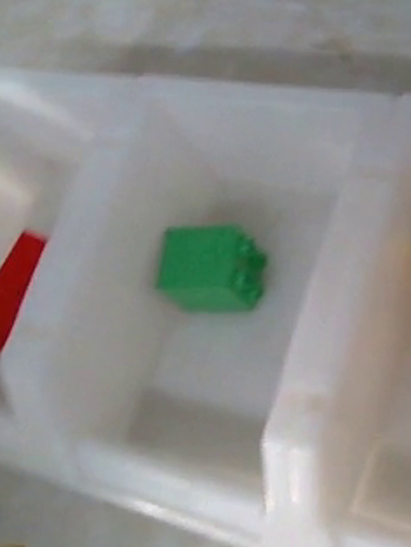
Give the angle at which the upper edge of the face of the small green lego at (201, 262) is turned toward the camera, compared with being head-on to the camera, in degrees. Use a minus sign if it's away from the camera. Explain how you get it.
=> Normal (right, down, forward): x=-0.42, y=-0.36, z=-0.83
Result: -25
